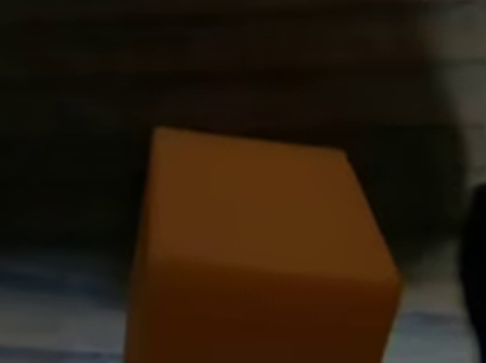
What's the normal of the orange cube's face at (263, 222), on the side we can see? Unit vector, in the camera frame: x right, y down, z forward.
[0.18, -0.85, -0.50]
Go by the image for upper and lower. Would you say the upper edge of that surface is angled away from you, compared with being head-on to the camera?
Yep.
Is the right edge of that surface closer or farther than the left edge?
Farther.
